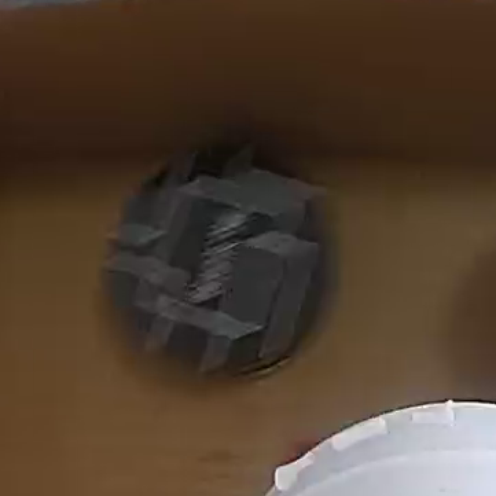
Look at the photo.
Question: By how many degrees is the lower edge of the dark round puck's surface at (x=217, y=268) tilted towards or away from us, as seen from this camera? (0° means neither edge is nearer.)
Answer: 12° towards us.

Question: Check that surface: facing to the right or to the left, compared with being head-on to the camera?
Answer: To the left.

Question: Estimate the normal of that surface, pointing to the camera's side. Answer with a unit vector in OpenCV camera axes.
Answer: (-0.15, -0.23, -0.96)

